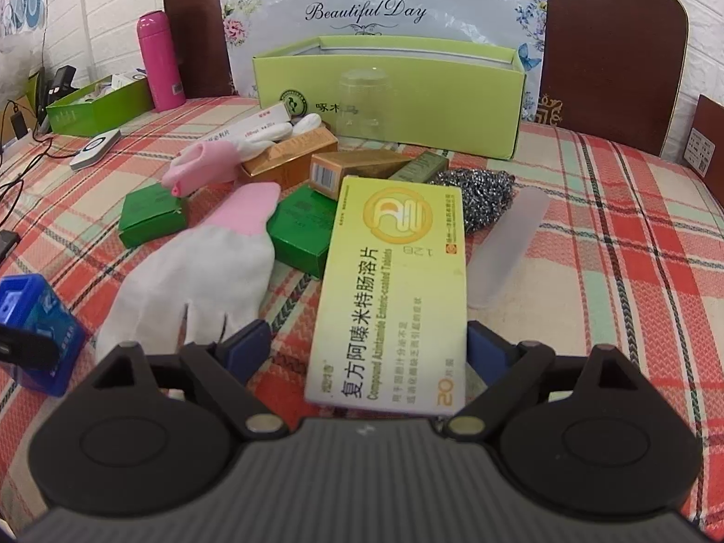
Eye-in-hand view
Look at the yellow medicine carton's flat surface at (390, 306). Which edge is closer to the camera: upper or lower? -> The lower edge
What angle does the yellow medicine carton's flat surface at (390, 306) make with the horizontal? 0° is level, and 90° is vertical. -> 18 deg
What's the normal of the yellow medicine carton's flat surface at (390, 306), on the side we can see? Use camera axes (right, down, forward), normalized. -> x=-0.01, y=-0.43, z=-0.90
